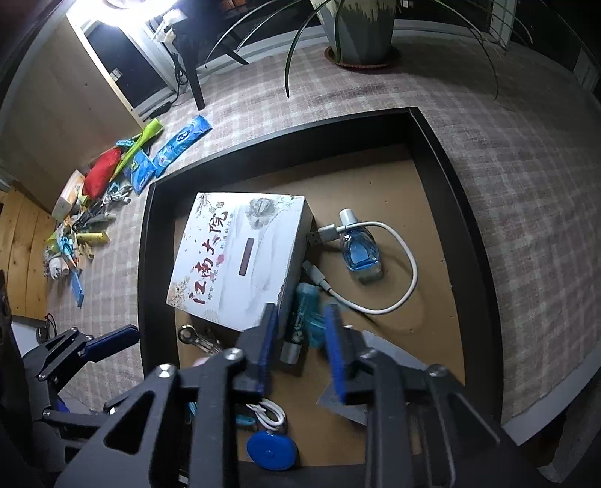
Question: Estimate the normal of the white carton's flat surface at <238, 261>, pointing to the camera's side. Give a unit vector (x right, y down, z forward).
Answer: (-0.23, -0.31, -0.92)

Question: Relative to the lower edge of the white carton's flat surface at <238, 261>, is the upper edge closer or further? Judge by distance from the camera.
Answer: further

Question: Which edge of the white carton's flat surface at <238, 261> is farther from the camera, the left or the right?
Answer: left

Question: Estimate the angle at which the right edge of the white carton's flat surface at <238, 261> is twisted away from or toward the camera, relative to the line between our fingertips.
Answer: toward by 14 degrees

